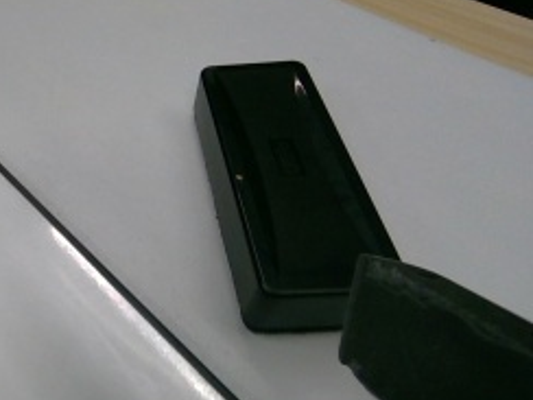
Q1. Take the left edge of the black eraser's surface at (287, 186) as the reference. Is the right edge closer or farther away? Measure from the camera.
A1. Farther away.

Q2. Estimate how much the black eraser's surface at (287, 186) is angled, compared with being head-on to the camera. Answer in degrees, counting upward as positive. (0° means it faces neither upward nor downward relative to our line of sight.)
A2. 42

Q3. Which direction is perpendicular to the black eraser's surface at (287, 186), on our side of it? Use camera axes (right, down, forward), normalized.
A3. (0.22, -0.63, -0.75)

